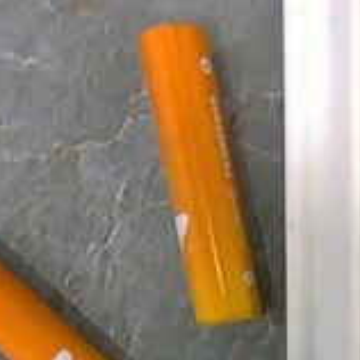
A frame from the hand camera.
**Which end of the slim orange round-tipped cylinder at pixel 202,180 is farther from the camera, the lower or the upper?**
the upper end

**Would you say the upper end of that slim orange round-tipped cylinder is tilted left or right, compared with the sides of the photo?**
left

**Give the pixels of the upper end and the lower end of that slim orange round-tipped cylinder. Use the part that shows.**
164,24 and 237,321

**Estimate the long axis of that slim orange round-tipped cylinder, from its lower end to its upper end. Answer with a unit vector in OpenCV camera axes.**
[-0.20, -0.97, 0.16]

